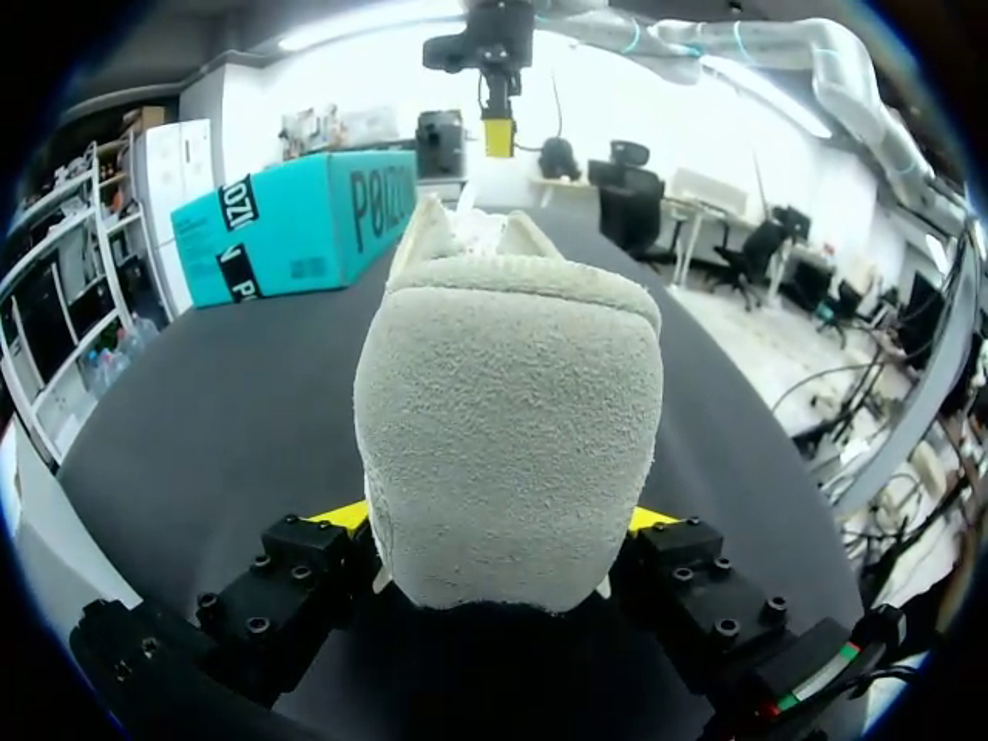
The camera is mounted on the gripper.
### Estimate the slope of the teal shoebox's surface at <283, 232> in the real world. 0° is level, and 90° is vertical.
89 deg.

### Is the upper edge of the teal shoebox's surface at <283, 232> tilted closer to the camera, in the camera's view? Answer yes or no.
Yes.

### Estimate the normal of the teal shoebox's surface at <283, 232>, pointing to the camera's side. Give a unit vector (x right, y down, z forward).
x=0.04, y=0.62, z=-0.78

